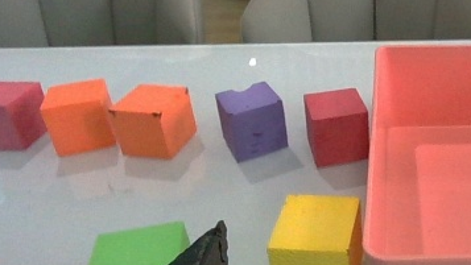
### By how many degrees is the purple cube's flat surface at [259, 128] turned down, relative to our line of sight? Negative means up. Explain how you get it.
Normal (right, down, forward): (0.30, 0.46, -0.84)
Result: 29

